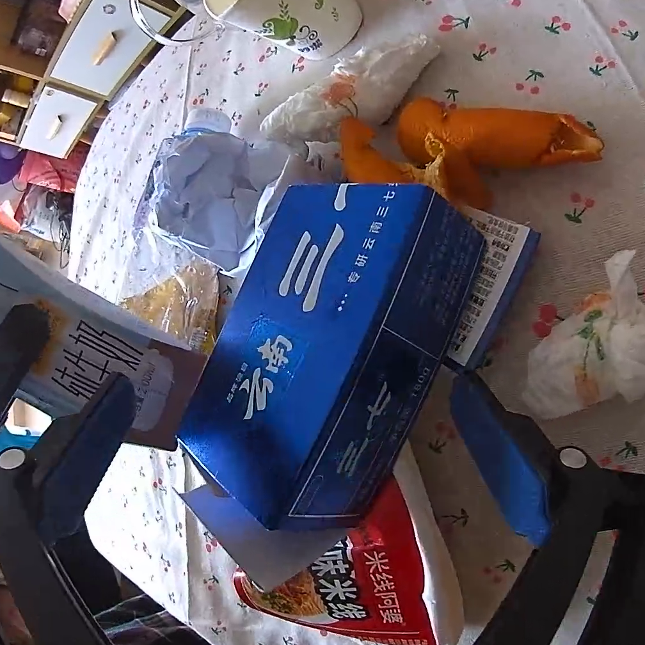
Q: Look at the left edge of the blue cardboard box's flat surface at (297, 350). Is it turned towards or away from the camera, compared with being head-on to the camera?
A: away
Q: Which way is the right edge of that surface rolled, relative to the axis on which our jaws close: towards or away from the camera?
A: towards
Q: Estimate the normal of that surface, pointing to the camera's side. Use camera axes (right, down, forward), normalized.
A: [-0.60, -0.30, -0.74]
